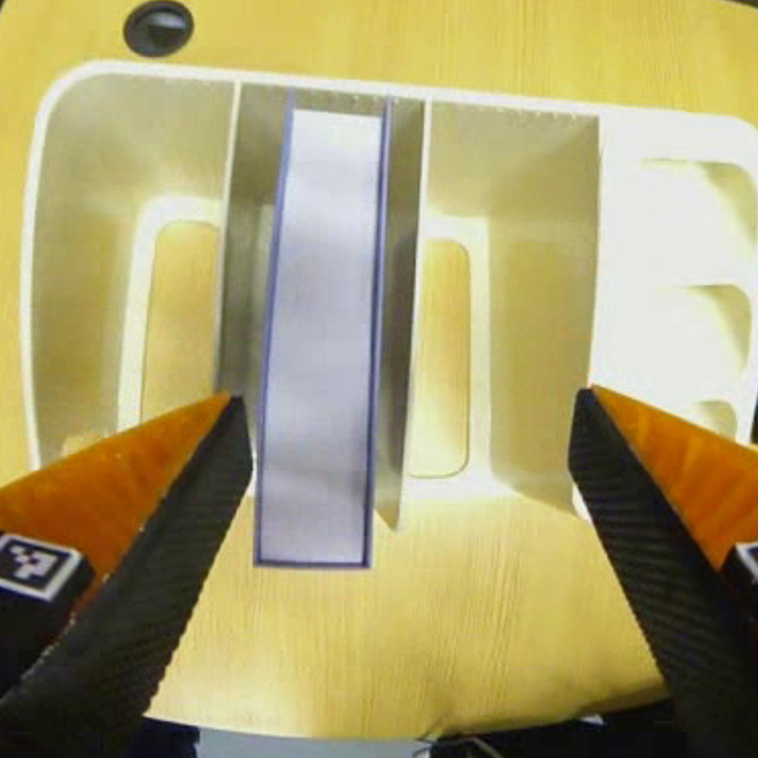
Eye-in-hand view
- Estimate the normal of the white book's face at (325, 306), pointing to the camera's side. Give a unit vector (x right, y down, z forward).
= (0.17, 0.01, -0.99)
